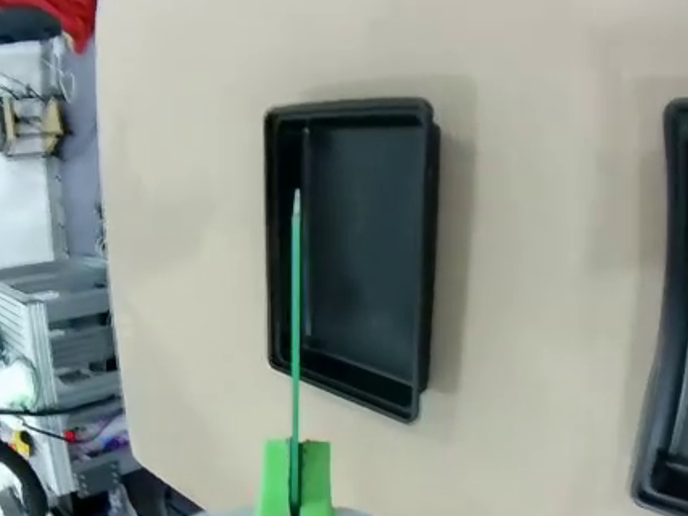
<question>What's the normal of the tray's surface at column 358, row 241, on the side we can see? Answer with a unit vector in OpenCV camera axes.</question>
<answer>[-0.66, 0.11, -0.74]</answer>
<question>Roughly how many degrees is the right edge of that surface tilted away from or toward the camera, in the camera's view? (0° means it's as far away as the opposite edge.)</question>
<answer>toward by 40 degrees</answer>
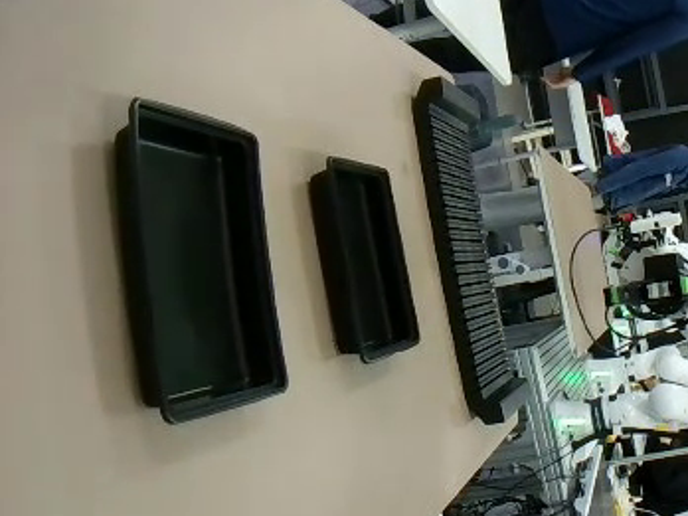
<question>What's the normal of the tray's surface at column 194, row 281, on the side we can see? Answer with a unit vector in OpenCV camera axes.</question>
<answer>[0.87, -0.19, -0.44]</answer>
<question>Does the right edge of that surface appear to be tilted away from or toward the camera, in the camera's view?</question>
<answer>away</answer>
